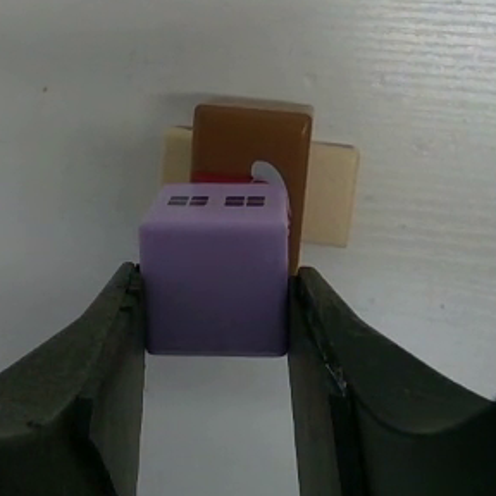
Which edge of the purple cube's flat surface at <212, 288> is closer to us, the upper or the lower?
The upper edge
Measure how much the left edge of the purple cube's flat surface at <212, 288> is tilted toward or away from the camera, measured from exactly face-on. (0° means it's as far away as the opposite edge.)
6 deg away from the camera
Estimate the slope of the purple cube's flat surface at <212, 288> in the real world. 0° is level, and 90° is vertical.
4 deg
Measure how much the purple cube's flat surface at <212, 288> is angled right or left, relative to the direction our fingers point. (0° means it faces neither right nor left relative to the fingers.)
6 deg left
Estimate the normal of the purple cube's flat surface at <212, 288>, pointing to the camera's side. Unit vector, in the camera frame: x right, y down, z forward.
x=-0.04, y=0.31, z=-0.95
